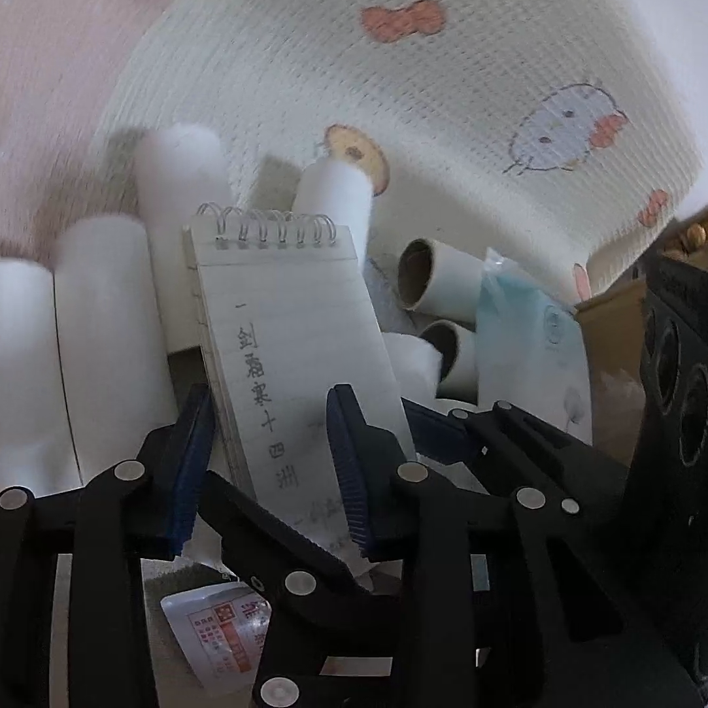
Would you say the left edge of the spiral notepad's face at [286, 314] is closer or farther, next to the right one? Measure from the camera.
closer
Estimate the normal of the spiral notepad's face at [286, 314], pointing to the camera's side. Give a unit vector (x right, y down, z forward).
x=0.56, y=-0.06, z=-0.82
